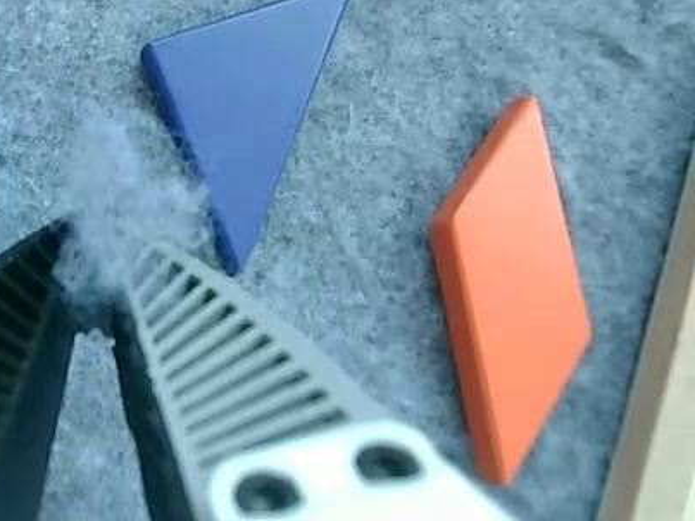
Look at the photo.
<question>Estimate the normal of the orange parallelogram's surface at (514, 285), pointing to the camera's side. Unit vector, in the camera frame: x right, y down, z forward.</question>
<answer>[0.41, -0.04, -0.91]</answer>
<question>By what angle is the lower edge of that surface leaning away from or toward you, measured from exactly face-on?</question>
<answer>Toward by 2 deg</answer>
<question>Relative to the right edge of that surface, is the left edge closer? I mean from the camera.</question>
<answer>Yes</answer>
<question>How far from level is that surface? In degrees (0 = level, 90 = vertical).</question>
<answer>2 deg</answer>
